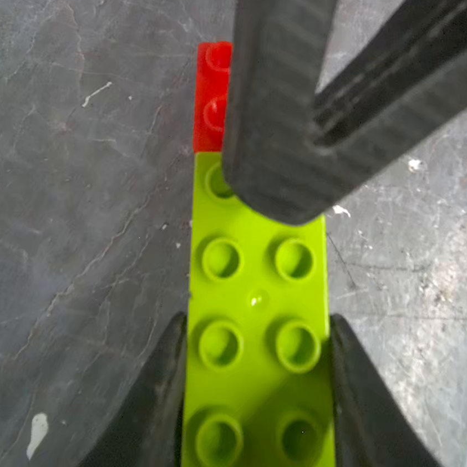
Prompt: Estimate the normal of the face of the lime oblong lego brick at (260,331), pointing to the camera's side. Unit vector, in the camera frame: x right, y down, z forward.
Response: x=-0.02, y=-0.08, z=-1.00

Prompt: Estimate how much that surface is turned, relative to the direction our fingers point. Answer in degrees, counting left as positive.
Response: -4

